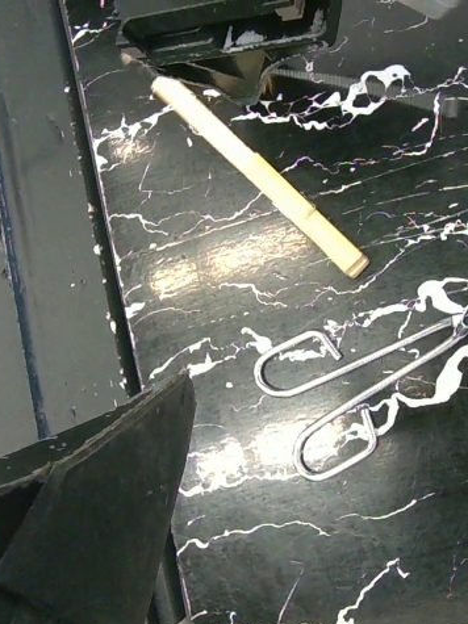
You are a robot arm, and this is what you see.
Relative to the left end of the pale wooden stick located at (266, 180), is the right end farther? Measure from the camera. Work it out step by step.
Ends: right (362, 271); left (156, 77)
Axis, left to right (right, down, forward): (0.61, 0.67, -0.42)
Result: no
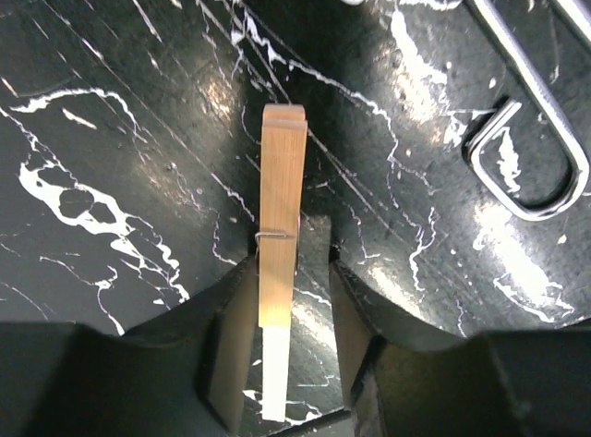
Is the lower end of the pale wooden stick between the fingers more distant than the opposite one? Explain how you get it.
Ends: lower (271, 420); upper (283, 105)
Axis, upper to lower (right, down, forward): (-0.06, 0.79, 0.61)
Result: yes
